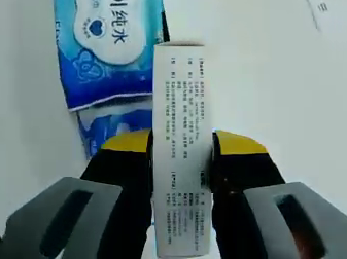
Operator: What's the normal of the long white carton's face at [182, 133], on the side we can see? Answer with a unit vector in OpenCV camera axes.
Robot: (0.04, 0.09, -1.00)
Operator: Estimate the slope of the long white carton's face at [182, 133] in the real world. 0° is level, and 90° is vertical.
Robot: 9°
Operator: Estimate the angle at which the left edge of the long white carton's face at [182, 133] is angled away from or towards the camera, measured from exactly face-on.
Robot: towards by 5°
